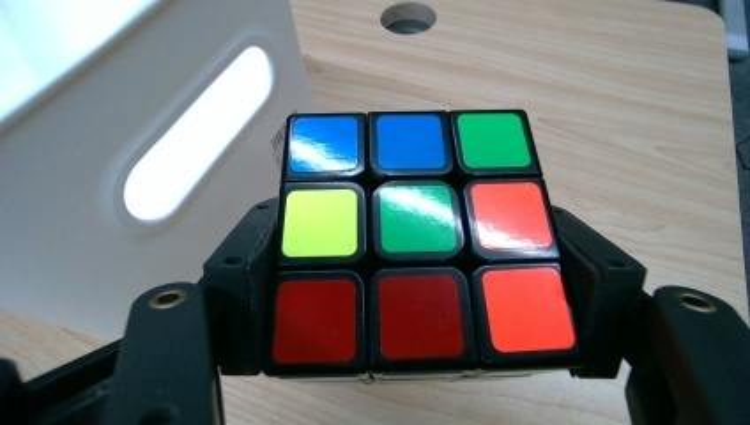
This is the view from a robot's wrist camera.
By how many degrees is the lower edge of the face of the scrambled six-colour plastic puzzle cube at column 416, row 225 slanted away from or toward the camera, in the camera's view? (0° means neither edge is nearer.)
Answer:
24 deg toward.
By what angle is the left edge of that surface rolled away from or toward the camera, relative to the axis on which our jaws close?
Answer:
1 deg away.
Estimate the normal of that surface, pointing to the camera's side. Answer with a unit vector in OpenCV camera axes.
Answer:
(-0.01, -0.43, -0.90)
